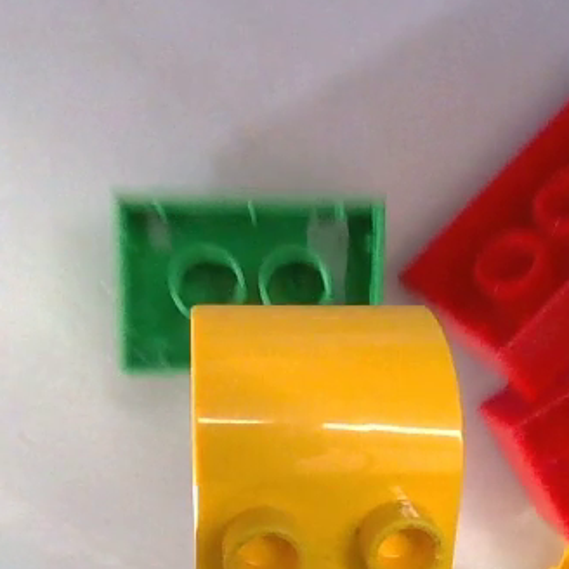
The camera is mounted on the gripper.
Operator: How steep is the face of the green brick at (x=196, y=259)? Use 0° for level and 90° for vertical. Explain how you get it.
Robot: Normal (right, down, forward): (0.10, -0.04, -0.99)
Up: (0.06, 0.06, -1.00)
Result: 6 deg.
